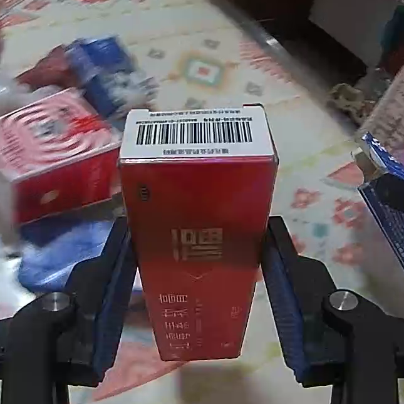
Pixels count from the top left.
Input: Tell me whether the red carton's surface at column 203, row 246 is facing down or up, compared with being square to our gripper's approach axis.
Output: Down.
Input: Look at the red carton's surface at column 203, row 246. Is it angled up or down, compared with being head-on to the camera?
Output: Down.
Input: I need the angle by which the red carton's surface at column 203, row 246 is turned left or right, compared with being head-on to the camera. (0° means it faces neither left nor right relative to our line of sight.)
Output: Right by 4 deg.
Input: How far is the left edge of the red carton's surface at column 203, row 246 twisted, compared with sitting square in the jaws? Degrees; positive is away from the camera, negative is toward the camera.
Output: -2
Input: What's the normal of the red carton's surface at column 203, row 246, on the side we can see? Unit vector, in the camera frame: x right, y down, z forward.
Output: [0.04, 0.71, -0.71]
